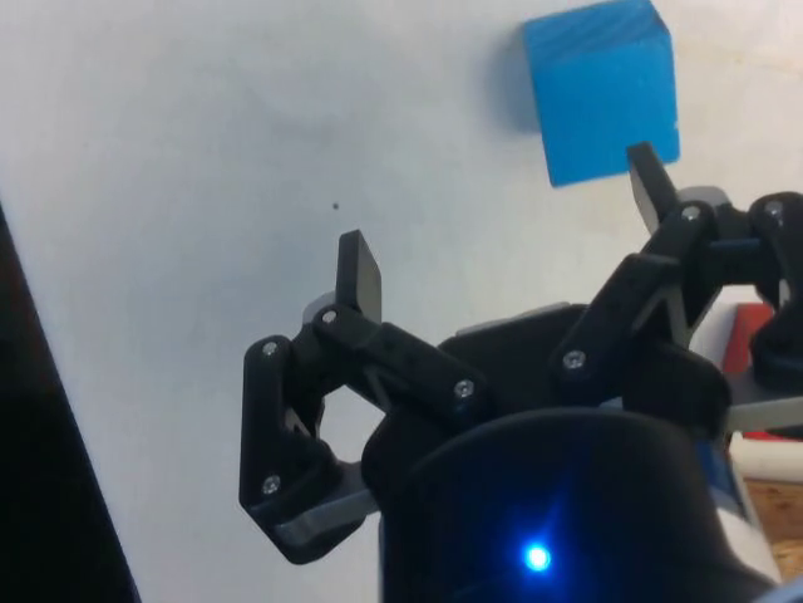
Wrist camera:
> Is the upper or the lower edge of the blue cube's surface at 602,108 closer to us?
the upper edge
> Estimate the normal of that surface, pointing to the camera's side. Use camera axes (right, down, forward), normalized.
[-0.12, 0.57, -0.81]
